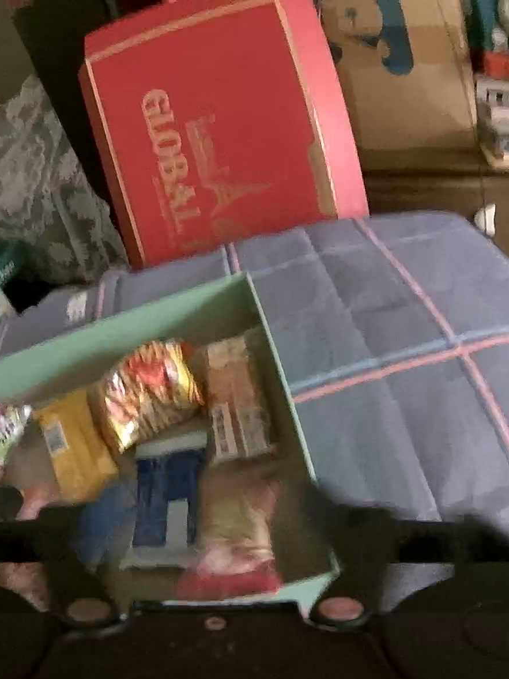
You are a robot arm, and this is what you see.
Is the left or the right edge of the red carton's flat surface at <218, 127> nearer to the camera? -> The right edge
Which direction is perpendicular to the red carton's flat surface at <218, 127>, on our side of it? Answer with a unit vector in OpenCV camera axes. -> [-0.15, 0.41, -0.90]
